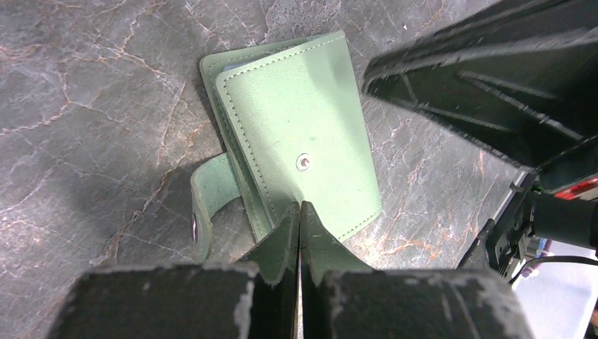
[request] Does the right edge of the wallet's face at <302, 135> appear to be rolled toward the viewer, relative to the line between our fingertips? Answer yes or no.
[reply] No
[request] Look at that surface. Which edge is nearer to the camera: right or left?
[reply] Left
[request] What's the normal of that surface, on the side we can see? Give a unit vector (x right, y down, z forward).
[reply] x=0.55, y=0.18, z=-0.81
